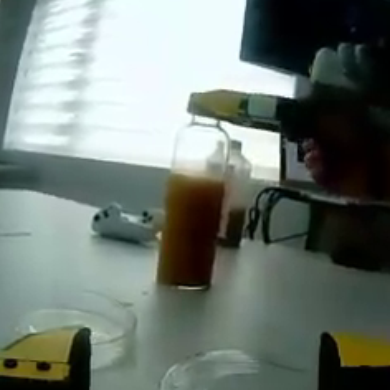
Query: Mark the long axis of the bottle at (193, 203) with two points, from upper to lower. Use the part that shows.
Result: (203, 119) and (183, 287)
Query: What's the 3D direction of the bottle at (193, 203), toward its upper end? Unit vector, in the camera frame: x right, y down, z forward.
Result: [0.12, -0.99, -0.04]
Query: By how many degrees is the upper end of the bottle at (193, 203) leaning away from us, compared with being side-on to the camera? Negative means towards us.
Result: -4
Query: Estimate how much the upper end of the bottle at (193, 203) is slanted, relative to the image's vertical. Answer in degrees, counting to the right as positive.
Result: 7
